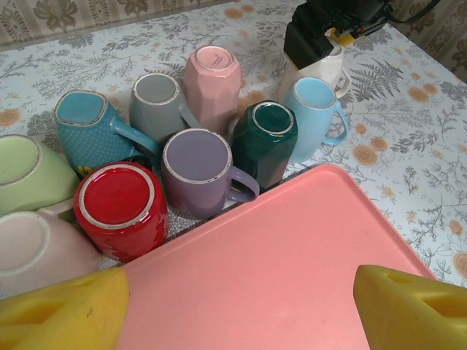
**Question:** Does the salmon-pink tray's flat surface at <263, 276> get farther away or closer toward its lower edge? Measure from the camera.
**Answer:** Closer

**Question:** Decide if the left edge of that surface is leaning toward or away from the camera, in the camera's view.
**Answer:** Toward

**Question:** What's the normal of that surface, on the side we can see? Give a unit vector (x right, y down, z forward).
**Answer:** (0.13, -0.50, -0.86)

